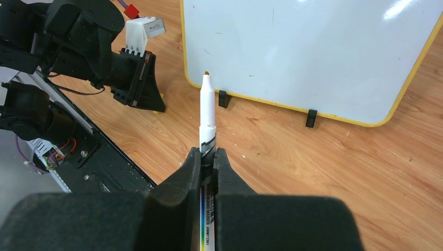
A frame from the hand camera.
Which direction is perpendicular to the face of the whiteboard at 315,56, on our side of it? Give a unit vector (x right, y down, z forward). (-0.42, 0.52, -0.75)
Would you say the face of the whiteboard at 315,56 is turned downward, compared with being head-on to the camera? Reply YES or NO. YES
